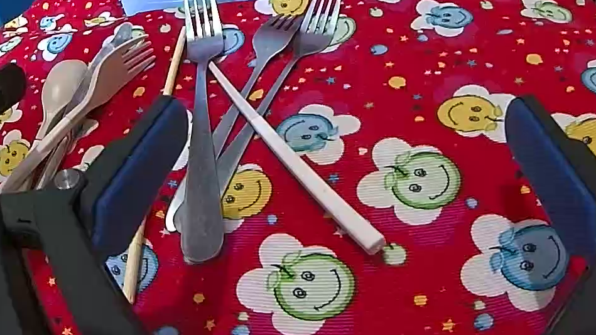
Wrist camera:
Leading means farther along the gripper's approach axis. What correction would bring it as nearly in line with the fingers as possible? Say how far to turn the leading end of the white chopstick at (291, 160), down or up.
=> turn it 2° up
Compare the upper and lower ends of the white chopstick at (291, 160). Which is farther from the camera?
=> upper
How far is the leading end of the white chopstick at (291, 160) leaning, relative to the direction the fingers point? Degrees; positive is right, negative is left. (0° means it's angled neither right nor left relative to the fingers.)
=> -35
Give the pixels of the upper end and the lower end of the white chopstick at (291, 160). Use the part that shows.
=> (209, 64) and (381, 248)
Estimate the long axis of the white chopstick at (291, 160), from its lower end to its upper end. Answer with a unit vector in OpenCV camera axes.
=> x=-0.49, y=-0.54, z=0.69
